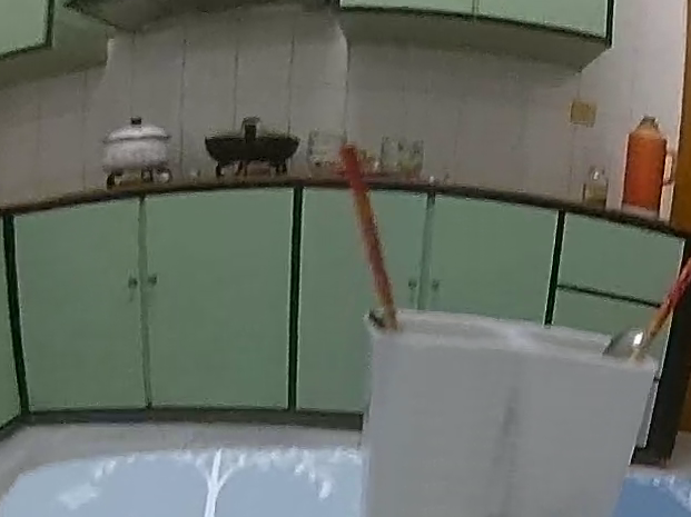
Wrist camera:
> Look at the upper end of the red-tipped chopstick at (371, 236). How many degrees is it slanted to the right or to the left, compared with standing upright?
To the left by 16 degrees.
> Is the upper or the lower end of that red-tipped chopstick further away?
The lower end.
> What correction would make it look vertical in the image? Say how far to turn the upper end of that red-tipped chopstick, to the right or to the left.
Turn it to the right by 14 degrees.
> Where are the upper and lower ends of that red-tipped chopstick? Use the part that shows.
(346, 143) and (393, 331)
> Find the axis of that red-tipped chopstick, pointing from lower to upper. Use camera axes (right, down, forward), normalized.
[-0.23, -0.87, -0.44]
